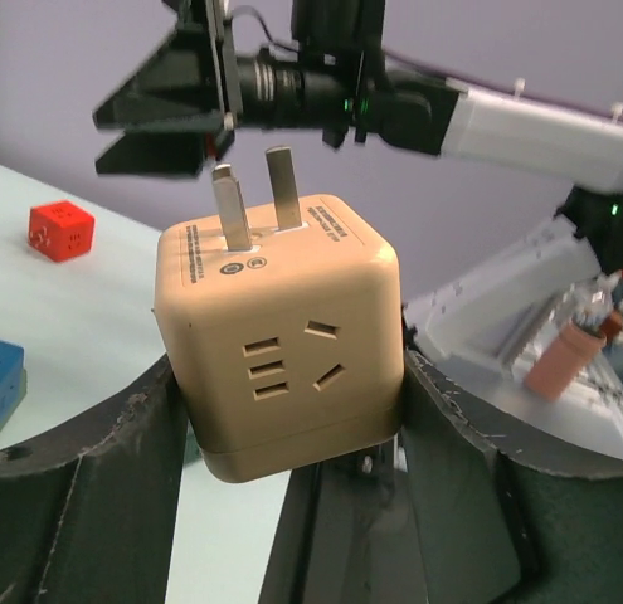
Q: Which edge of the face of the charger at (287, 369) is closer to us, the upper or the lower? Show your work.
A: Normal (right, down, forward): [0.24, 0.44, -0.86]
Result: the upper edge
